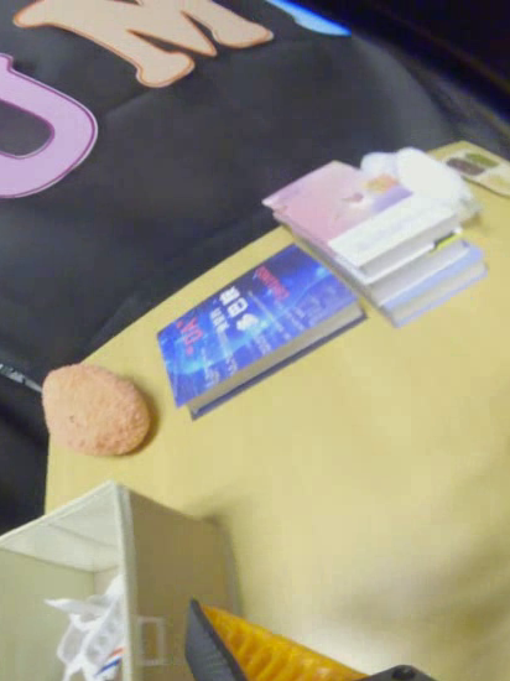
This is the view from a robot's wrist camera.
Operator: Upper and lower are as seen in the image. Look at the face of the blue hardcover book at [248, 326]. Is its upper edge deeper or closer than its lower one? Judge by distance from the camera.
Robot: Deeper.
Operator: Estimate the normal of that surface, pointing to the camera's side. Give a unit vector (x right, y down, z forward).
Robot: x=-0.47, y=-0.58, z=-0.67
